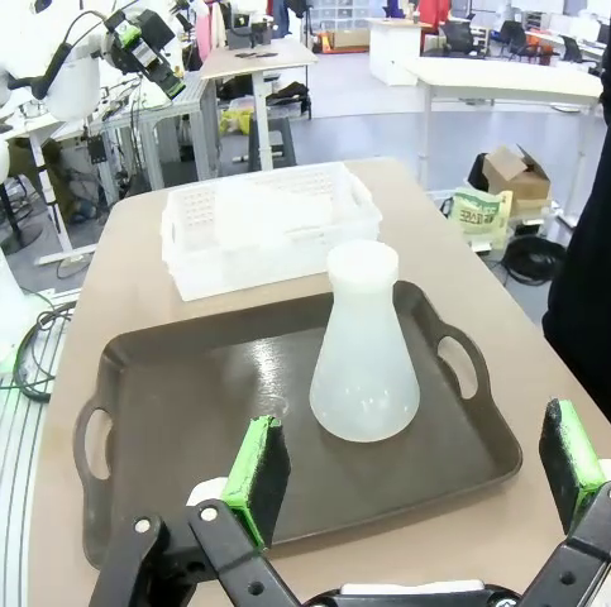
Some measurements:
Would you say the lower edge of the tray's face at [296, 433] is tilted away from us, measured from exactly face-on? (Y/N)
N
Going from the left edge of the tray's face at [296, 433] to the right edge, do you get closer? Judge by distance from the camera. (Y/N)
Y
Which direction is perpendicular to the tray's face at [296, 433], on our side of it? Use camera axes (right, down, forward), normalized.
(-0.10, -0.76, -0.64)
